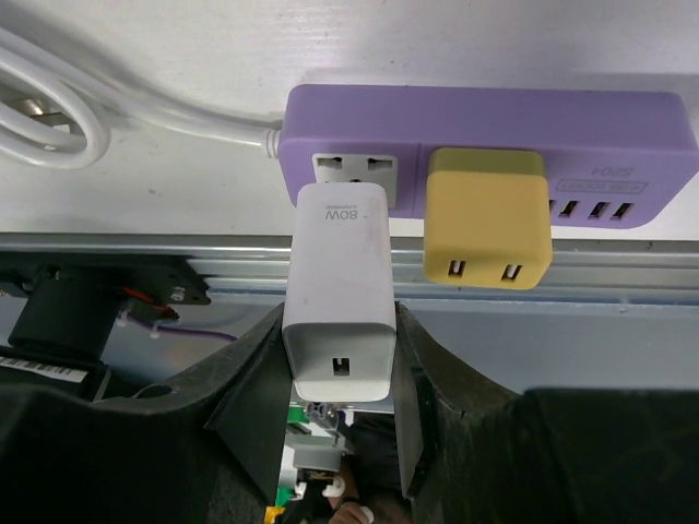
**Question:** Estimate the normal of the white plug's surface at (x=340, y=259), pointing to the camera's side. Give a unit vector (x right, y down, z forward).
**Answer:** x=-0.01, y=-0.57, z=-0.82

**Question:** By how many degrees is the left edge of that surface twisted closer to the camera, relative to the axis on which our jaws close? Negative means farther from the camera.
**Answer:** 1

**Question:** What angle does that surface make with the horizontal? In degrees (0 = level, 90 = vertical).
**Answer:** 85 degrees

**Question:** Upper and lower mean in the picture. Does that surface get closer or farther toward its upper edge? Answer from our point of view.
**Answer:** Farther

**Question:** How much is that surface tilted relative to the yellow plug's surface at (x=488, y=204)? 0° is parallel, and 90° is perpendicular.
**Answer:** 8 degrees

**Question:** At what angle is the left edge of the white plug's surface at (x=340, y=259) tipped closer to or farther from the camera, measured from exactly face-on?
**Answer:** 2 degrees farther

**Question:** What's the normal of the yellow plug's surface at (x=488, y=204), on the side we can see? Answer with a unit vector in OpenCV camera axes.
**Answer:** x=-0.09, y=-0.47, z=-0.88

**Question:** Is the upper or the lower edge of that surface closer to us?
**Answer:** Lower

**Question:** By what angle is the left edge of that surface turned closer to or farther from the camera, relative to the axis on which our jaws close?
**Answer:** 4 degrees farther

